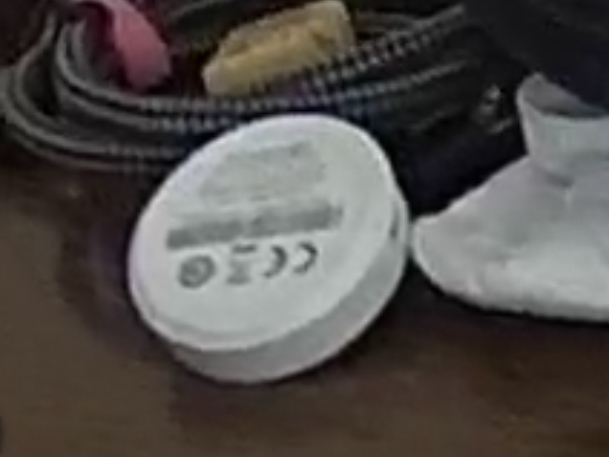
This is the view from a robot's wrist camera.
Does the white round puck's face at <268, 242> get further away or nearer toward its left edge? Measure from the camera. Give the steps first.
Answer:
Normal (right, down, forward): (-0.35, -0.59, -0.72)
Result: Further away.
